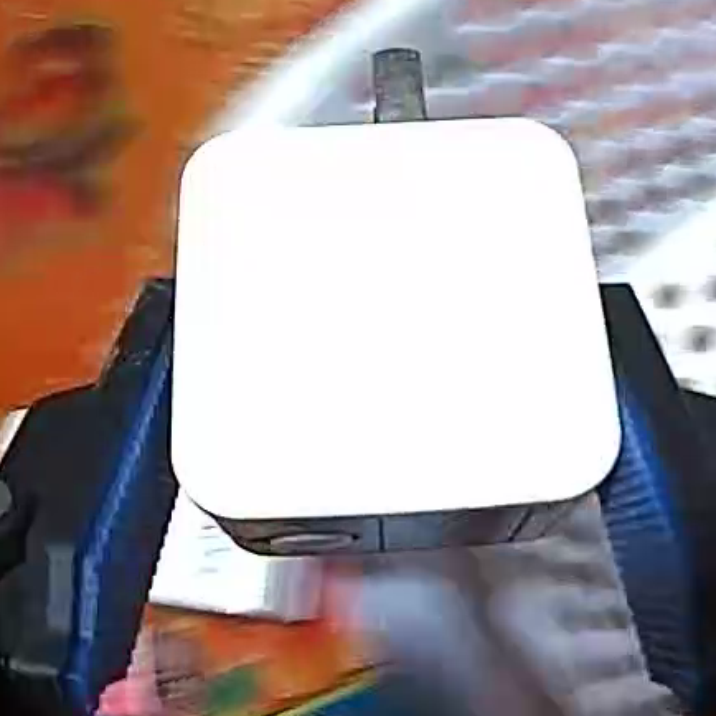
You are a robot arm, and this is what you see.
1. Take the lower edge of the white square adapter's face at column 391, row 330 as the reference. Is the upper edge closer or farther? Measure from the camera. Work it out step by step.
Normal (right, down, forward): (0.00, -0.33, -0.94)
Result: Farther
